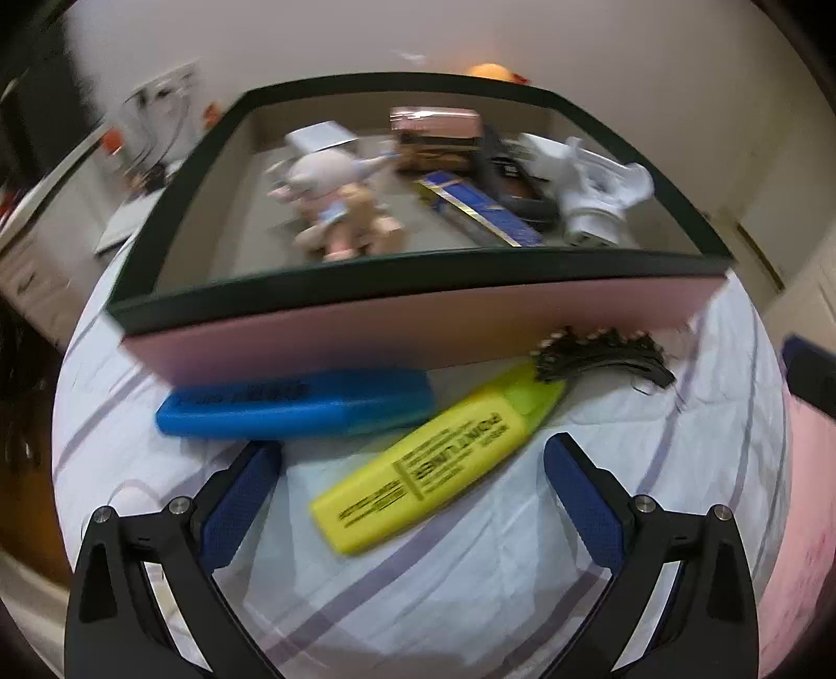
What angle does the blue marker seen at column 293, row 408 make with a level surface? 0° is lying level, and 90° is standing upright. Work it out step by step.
Ends: right column 433, row 394; left column 155, row 415
Axis, left to right (right, down, forward): x=0.98, y=-0.09, z=0.18
Up: x=0.09, y=-0.51, z=-0.85
Result: 1°
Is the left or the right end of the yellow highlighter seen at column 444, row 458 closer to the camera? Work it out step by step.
Ends: right column 556, row 370; left column 324, row 533
Axis, left to right (right, down, forward): x=0.81, y=-0.47, z=0.34
Result: left
